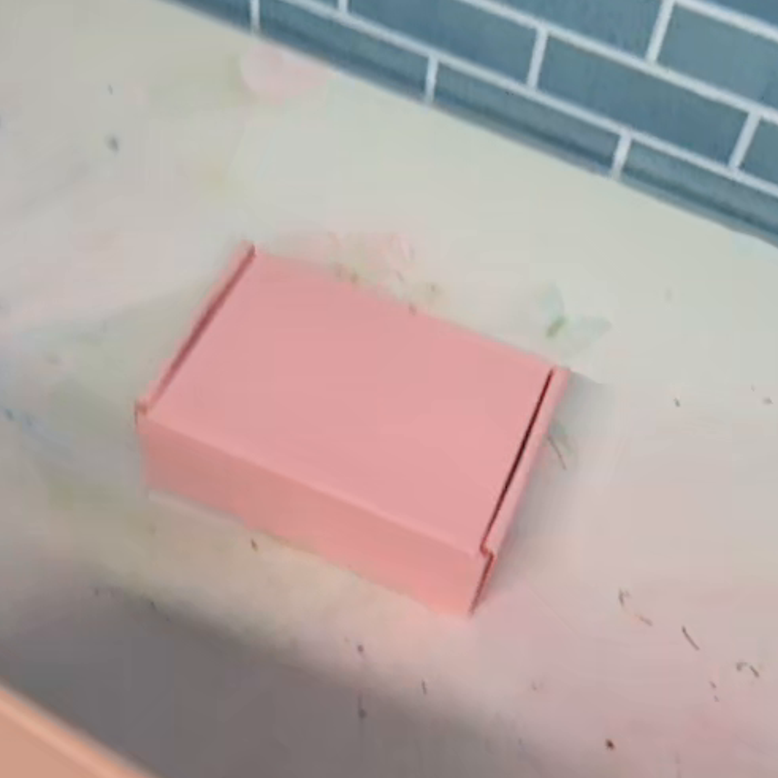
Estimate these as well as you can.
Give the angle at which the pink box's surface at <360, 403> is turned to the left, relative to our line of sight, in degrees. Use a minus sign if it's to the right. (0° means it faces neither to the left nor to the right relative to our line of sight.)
-7
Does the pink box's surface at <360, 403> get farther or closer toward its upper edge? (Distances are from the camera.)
farther
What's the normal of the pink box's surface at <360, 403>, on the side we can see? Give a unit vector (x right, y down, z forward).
[0.11, -0.64, -0.76]
